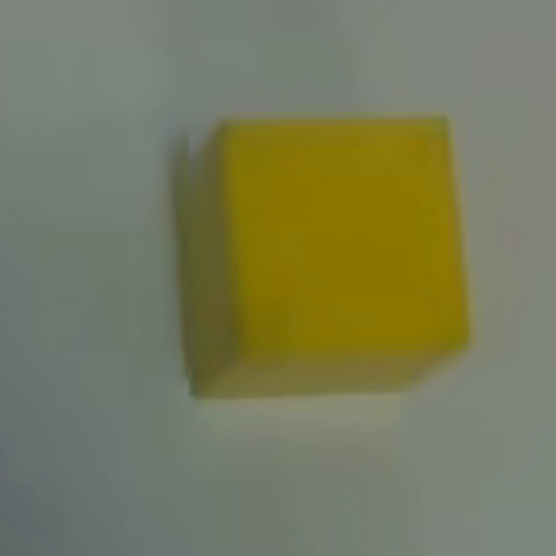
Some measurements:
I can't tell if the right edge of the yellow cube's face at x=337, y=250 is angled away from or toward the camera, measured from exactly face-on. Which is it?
Away.
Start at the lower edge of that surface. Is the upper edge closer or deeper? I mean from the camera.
Deeper.
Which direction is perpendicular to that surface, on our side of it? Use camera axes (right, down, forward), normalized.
[0.25, -0.24, -0.94]
